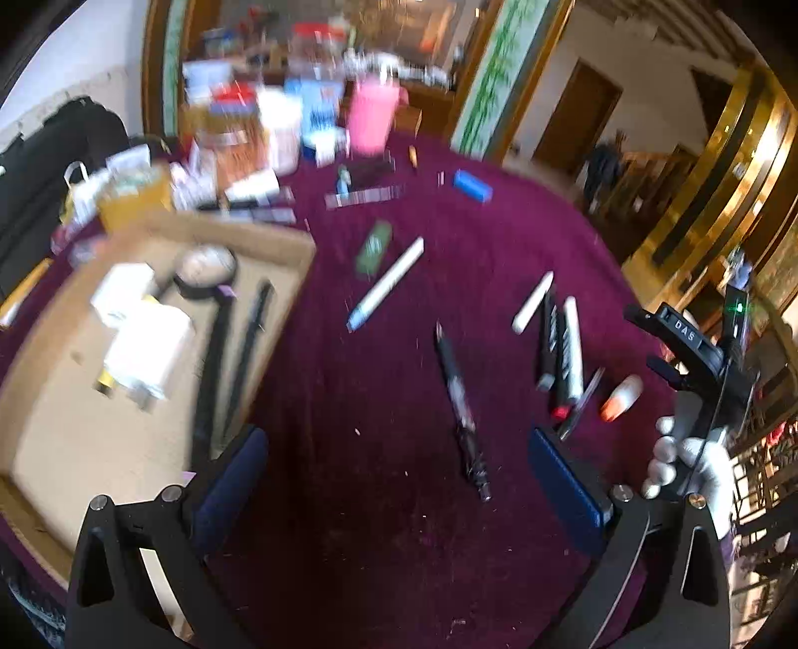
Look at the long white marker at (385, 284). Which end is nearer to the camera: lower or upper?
The lower end.

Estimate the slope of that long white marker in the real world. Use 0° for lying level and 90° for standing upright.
1°.

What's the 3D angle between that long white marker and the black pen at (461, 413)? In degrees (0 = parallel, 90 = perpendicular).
37°.

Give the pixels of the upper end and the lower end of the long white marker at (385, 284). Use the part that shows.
(425, 239) and (347, 330)

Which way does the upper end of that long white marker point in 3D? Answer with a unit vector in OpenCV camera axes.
[0.44, -0.63, 0.64]

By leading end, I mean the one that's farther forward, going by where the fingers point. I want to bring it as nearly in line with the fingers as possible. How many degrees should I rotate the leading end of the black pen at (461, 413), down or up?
Turn it 40° down.

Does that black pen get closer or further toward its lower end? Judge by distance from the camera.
Closer.

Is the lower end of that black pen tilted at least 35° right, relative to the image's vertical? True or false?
False.

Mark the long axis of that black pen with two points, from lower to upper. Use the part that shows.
(483, 503) and (436, 322)

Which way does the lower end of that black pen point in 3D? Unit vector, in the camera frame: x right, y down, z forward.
[0.16, 0.80, -0.58]

